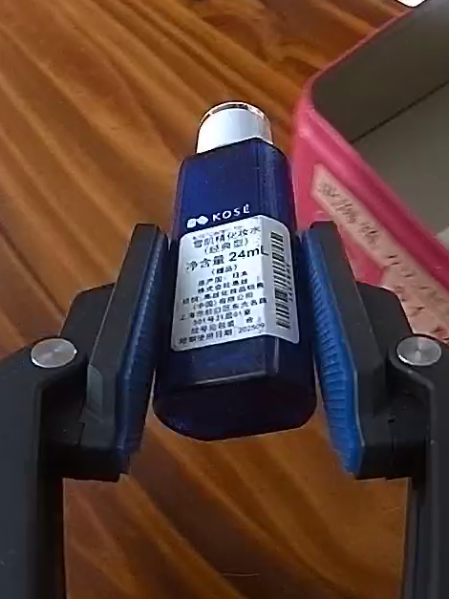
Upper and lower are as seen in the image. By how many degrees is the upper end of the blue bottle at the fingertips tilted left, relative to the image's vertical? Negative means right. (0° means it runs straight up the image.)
0
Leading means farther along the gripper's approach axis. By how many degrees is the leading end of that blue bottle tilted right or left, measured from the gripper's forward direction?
1 deg right
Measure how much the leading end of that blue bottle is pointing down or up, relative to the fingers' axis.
14 deg up
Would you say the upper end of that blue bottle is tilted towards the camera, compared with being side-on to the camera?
no
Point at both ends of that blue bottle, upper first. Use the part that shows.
column 234, row 102 and column 236, row 439
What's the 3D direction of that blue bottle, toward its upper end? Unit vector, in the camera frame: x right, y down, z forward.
[0.01, -0.76, 0.65]
